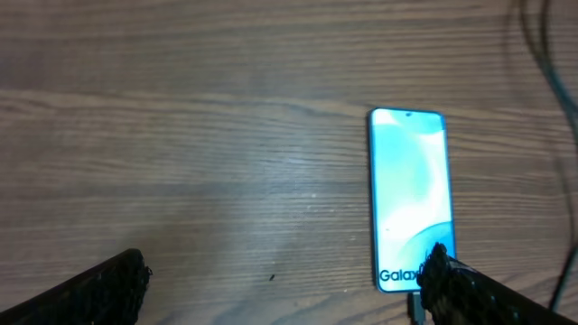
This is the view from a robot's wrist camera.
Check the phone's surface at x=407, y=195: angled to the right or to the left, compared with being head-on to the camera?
To the right.

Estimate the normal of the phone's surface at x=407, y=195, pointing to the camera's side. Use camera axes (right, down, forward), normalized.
x=0.18, y=-0.16, z=-0.97

